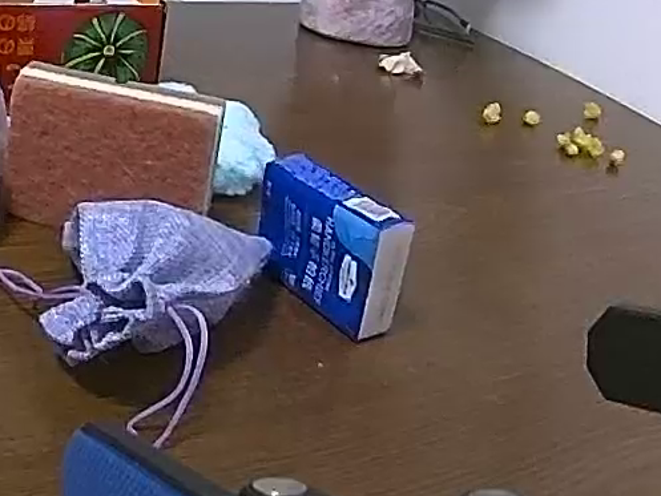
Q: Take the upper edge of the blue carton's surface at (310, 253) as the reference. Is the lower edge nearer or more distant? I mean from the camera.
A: More distant
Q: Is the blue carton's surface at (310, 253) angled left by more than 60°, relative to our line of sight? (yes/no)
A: No
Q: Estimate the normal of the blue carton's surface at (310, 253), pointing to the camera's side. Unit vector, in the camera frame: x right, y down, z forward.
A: x=-0.72, y=0.22, z=-0.66
